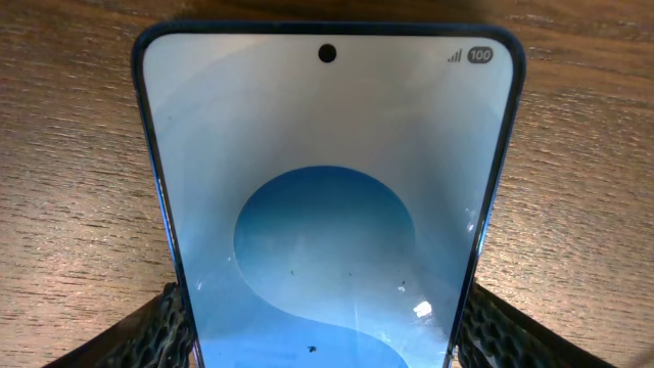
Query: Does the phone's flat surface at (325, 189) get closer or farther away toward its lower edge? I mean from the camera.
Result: farther away
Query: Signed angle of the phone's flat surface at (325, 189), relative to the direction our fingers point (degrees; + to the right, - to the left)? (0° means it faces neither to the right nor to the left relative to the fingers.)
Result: 0
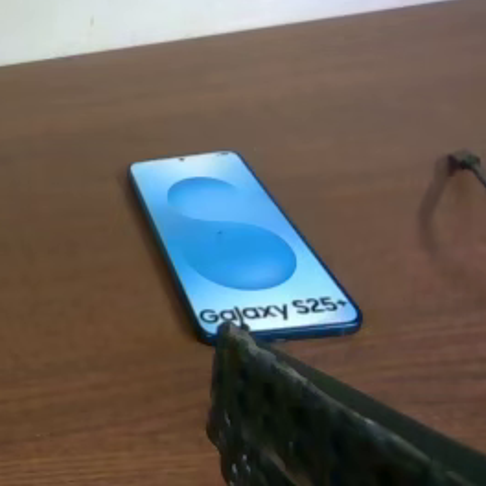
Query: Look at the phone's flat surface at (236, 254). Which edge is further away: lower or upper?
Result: upper
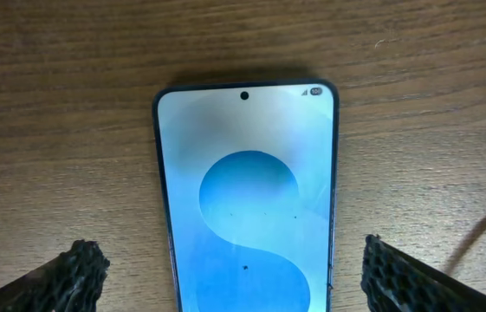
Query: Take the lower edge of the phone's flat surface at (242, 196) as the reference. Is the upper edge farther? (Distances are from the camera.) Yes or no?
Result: no
